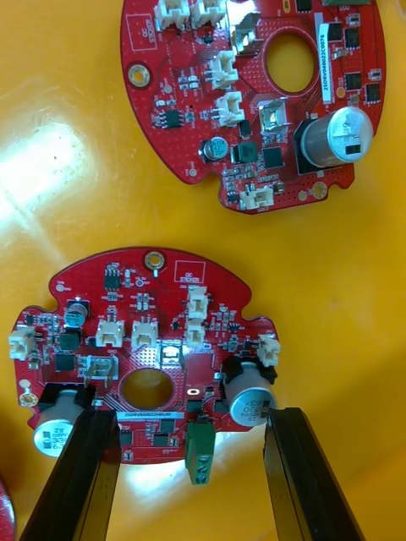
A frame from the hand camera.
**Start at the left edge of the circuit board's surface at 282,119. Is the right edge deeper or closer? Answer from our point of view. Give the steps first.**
Normal (right, down, forward): (0.28, 0.16, -0.95)
Result: Deeper.

